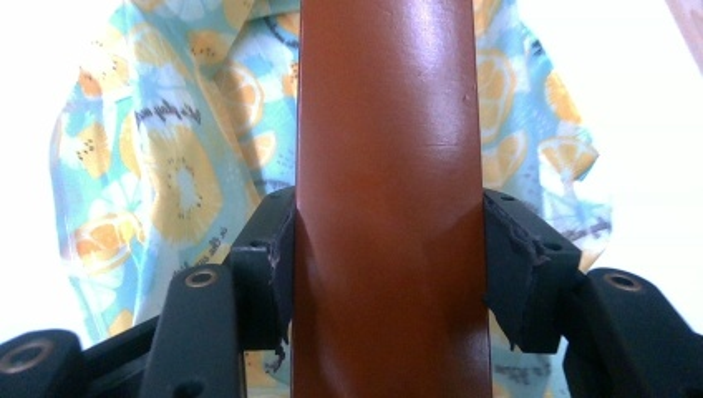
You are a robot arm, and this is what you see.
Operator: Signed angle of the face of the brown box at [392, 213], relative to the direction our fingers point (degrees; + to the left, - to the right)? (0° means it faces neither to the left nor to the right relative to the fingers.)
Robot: -2
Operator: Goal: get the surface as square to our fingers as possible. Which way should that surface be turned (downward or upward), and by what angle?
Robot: Turn it downward by 27°.
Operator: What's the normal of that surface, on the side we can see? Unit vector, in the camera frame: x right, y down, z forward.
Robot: (0.03, -0.15, -0.99)
